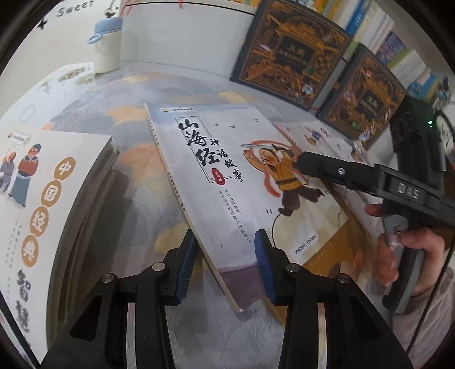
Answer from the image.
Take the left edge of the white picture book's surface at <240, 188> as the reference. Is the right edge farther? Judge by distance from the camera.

Yes.

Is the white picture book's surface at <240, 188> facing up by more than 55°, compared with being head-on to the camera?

No.

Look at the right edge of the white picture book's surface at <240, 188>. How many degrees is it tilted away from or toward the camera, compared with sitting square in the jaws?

15° away.

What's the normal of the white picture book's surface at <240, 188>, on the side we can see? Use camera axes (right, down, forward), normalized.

(0.28, -0.56, -0.78)

